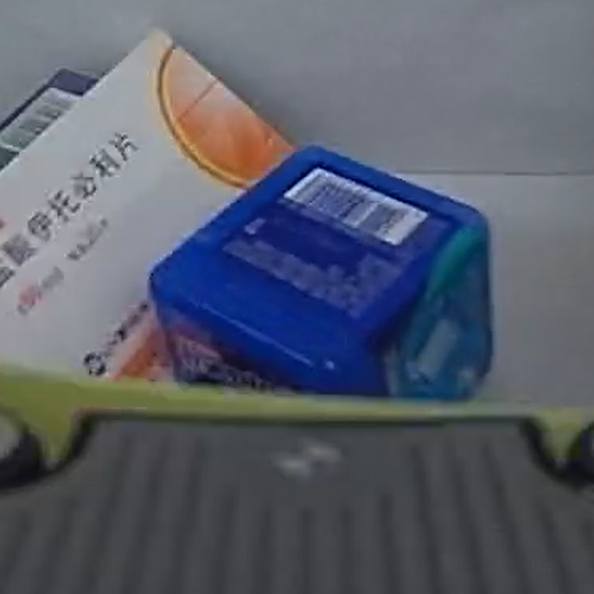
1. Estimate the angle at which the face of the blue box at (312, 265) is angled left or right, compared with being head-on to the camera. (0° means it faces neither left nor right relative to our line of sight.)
Left by 11°.
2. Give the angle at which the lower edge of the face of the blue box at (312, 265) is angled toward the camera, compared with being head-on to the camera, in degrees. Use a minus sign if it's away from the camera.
46
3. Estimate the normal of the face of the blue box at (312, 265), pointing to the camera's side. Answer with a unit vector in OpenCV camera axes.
x=-0.14, y=-0.70, z=-0.70
